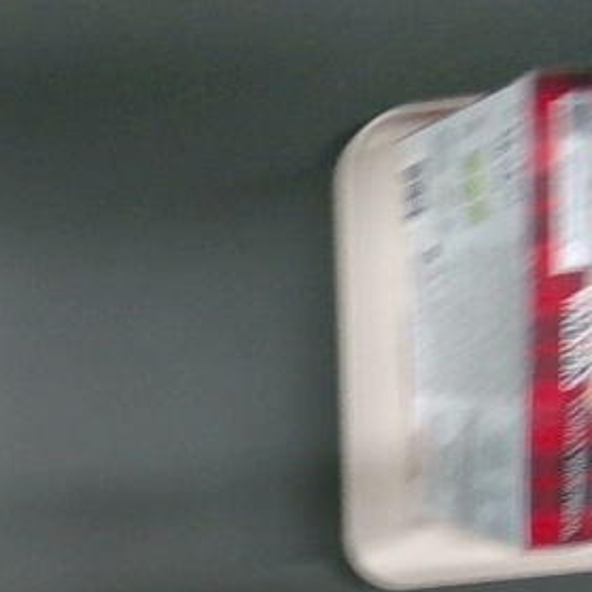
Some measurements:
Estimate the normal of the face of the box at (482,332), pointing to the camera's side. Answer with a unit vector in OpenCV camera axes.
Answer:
[-0.95, 0.10, -0.30]
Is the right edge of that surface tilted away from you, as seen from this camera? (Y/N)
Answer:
N
